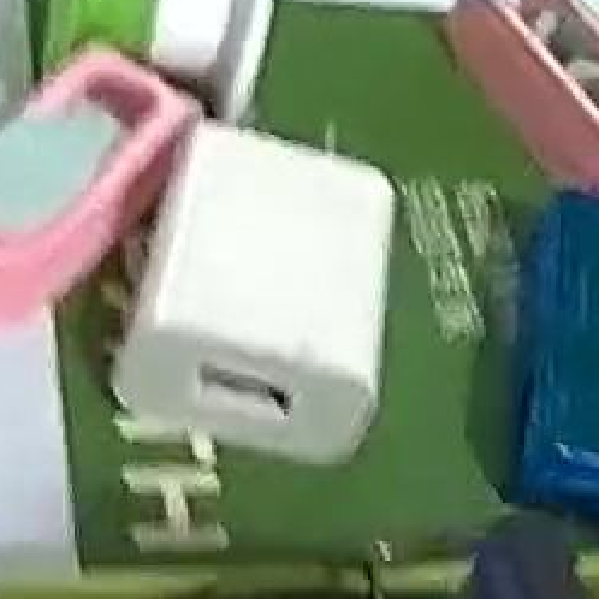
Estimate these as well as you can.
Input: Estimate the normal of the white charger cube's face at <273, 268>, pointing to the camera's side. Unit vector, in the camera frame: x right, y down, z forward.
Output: x=0.29, y=-0.61, z=-0.74
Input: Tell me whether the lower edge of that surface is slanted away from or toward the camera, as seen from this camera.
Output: toward
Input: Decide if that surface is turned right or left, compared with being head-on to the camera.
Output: right
